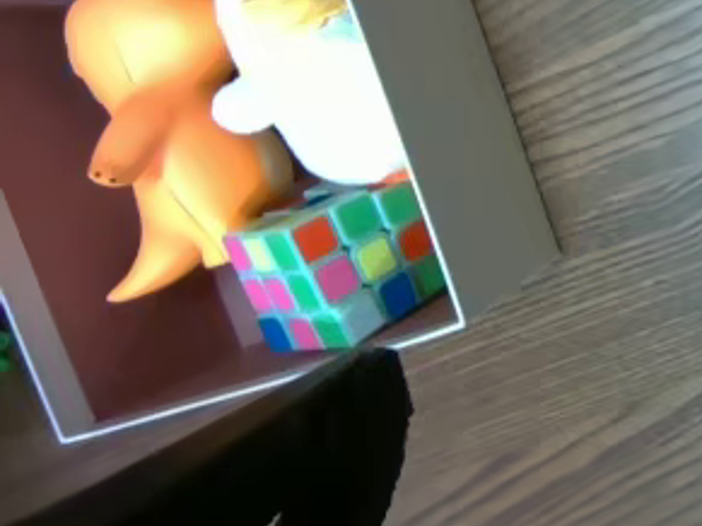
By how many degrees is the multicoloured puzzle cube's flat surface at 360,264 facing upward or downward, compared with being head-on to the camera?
upward by 2°

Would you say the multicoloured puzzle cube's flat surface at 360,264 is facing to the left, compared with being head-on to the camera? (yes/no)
no

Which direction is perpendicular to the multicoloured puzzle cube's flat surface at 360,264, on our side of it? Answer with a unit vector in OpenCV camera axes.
x=0.30, y=-0.03, z=-0.95

